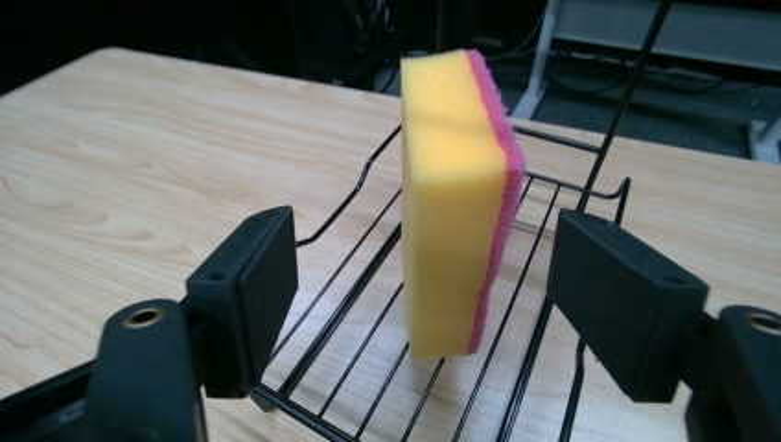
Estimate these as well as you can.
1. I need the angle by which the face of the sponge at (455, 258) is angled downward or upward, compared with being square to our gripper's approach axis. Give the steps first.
Normal (right, down, forward): x=-0.04, y=0.73, z=-0.68
Fingers: x=-0.01, y=-0.29, z=0.96
Result: down by 30°
